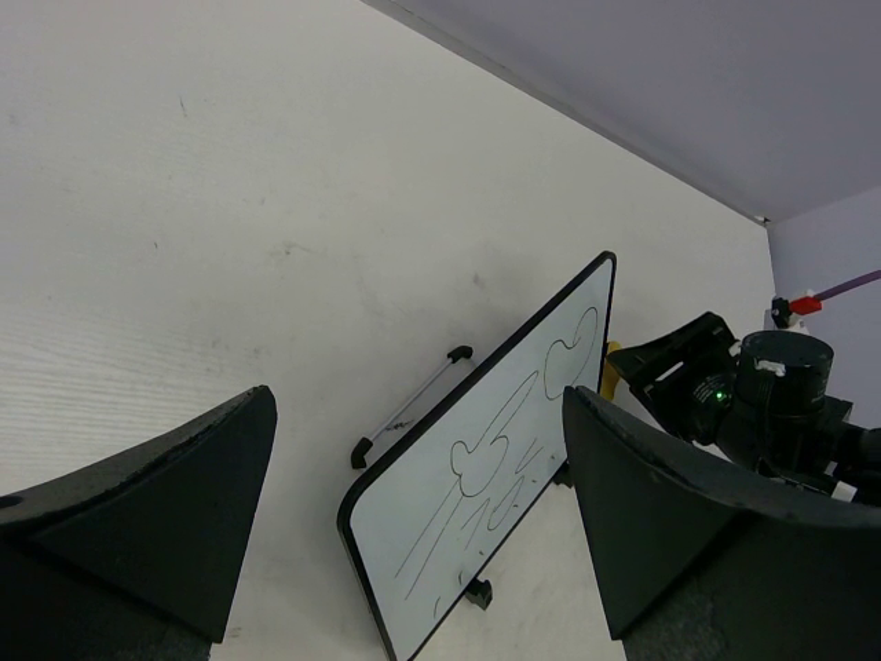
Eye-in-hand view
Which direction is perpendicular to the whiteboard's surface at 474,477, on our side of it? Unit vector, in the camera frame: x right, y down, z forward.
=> x=0.77, y=0.34, z=-0.55
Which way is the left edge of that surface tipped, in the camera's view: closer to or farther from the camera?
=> Closer
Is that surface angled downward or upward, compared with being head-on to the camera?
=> Down
